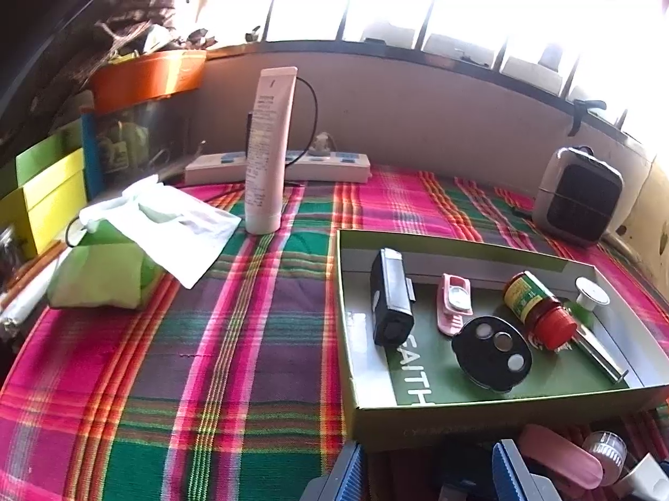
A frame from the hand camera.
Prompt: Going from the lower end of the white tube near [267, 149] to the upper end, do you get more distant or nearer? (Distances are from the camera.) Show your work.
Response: Ends: upper [282, 66]; lower [261, 234]
Axis, lower to upper (right, down, forward): (0.11, -0.88, -0.45)
Result: Nearer

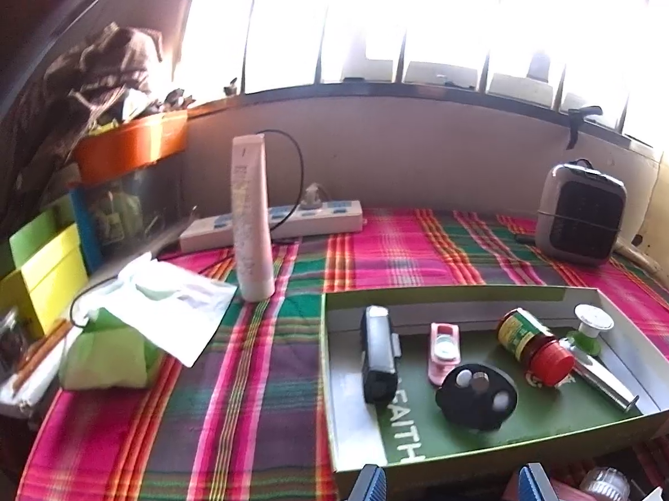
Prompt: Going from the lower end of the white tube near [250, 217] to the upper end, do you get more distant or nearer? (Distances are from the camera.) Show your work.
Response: Ends: upper [248, 134]; lower [259, 301]
Axis, lower to upper (right, down, forward): (-0.02, -0.94, -0.33)
Result: Nearer

